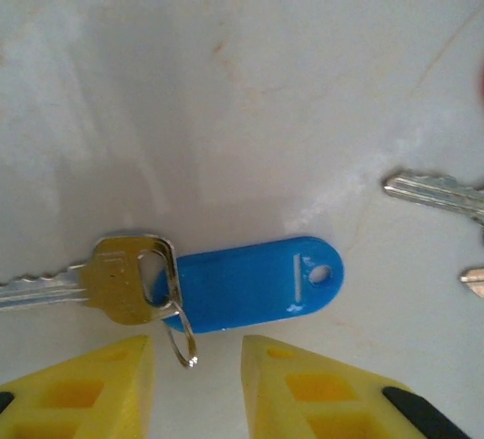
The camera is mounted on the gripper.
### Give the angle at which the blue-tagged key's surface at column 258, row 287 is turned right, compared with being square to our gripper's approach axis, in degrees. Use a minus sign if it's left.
5

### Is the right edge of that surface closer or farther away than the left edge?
Farther away

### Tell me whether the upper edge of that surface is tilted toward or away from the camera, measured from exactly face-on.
Toward

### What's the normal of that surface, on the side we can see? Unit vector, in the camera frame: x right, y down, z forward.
(0.21, 0.32, -0.92)

